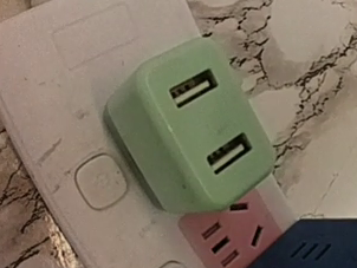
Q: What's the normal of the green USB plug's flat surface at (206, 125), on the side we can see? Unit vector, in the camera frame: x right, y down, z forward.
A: [0.33, -0.14, -0.93]
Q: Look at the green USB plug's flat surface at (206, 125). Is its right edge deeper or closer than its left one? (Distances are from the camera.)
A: deeper
